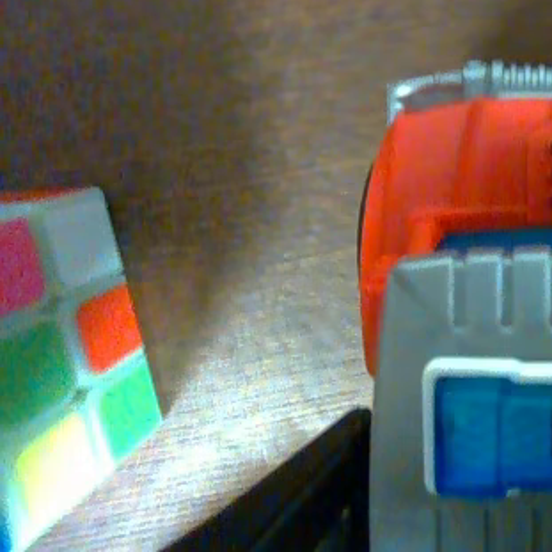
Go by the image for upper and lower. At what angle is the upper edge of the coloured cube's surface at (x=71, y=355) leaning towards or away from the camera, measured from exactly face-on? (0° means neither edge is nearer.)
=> 2 degrees away
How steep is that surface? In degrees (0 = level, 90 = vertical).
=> 88 degrees
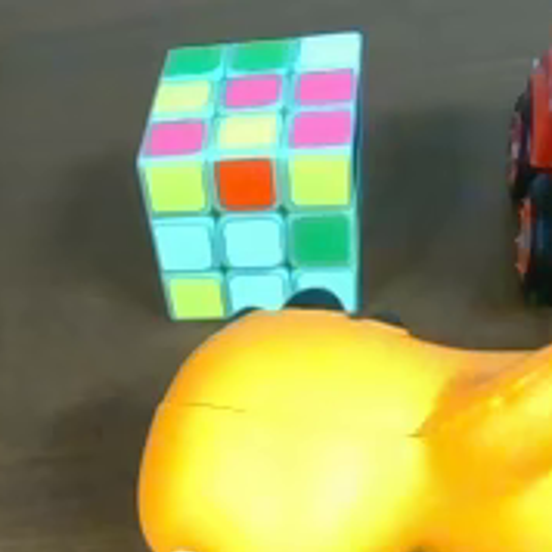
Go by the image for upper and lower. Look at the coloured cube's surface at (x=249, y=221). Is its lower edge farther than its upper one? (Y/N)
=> Y
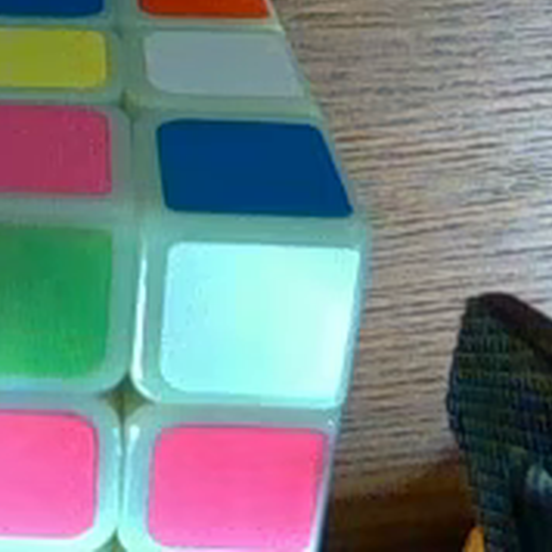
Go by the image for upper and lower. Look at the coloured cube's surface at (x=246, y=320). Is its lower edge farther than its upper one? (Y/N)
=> Y
